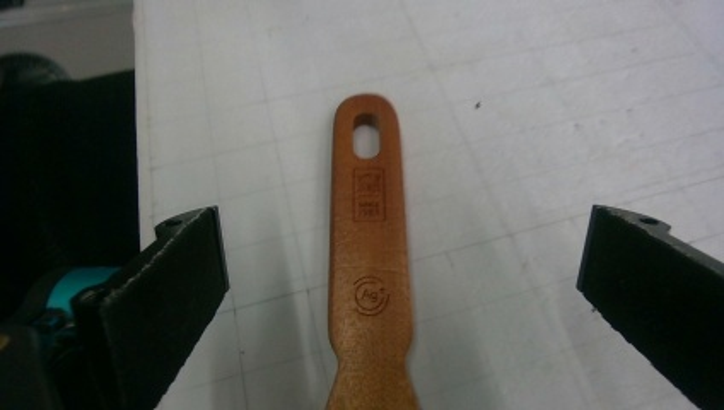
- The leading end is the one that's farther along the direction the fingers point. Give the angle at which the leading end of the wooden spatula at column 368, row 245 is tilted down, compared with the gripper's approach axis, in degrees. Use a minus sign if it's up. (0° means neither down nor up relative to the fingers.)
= -45
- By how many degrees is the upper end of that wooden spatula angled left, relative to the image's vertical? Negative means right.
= 0
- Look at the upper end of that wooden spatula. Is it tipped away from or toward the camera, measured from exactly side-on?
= away from the camera
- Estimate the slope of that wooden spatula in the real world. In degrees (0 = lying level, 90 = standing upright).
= 2 degrees
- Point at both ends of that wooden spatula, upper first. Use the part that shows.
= column 369, row 94 and column 367, row 409
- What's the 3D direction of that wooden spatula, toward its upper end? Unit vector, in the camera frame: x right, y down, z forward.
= [0.01, -0.89, 0.45]
